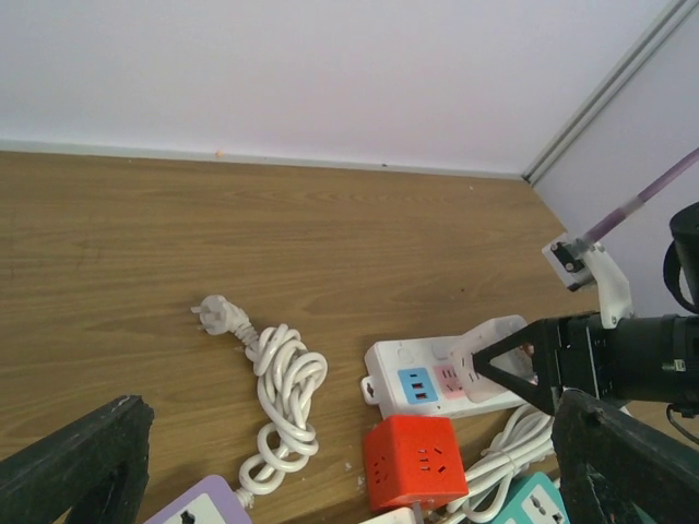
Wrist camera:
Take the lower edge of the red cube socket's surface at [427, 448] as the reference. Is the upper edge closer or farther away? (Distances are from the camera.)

farther away

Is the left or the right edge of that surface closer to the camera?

left

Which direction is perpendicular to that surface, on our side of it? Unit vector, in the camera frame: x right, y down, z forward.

(0.36, -0.64, -0.68)

